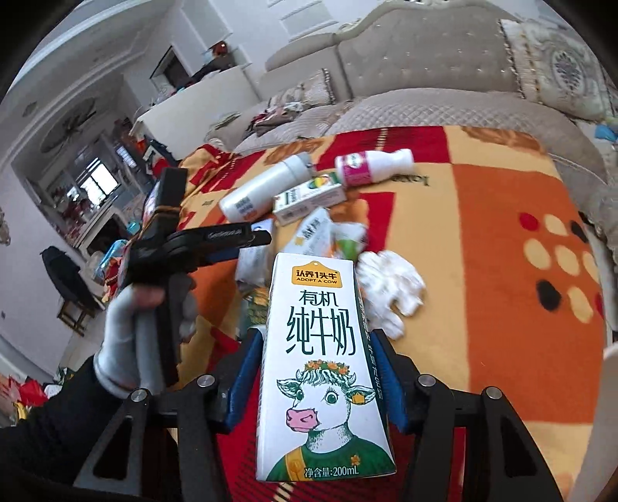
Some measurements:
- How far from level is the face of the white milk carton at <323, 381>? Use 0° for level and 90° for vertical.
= 30°
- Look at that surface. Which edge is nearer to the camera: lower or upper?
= the lower edge
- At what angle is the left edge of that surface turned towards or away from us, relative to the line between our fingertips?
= 5° towards us
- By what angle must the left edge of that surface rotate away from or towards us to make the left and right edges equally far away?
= turn it 8° away from us
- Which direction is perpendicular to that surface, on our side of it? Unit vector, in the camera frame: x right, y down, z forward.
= x=0.09, y=-0.83, z=-0.56
